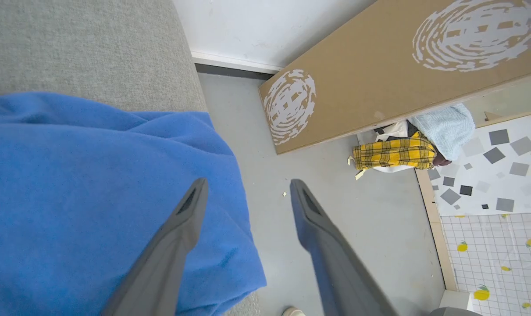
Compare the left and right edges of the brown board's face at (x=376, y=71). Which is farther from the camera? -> the left edge
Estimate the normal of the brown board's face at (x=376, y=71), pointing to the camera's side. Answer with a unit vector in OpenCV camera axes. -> x=-0.70, y=0.11, z=-0.70
